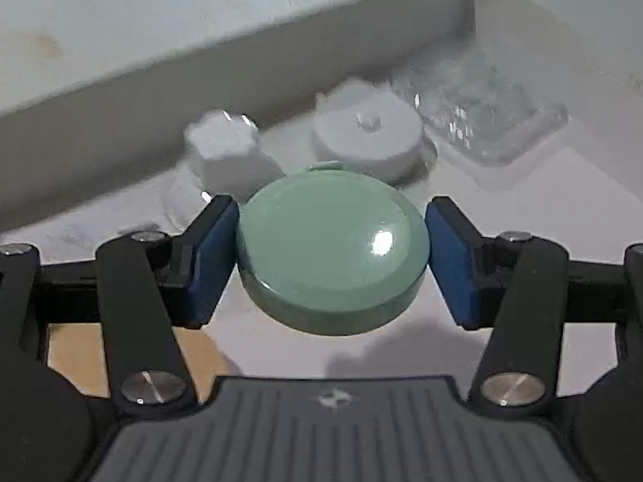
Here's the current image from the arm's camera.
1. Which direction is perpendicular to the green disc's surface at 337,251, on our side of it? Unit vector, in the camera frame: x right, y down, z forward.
(-0.01, -0.51, -0.86)
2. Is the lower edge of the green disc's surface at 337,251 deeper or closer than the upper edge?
closer
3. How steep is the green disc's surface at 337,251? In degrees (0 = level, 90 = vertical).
8°
